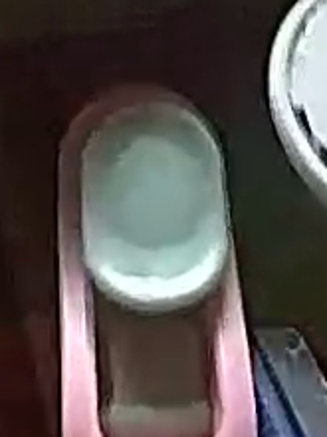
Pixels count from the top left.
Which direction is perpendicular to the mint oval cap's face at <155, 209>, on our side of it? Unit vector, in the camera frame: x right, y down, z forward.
x=0.06, y=-0.57, z=-0.82
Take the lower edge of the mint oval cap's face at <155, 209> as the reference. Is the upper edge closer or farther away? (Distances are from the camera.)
Farther away
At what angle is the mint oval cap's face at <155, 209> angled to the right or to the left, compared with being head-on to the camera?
To the right by 4°
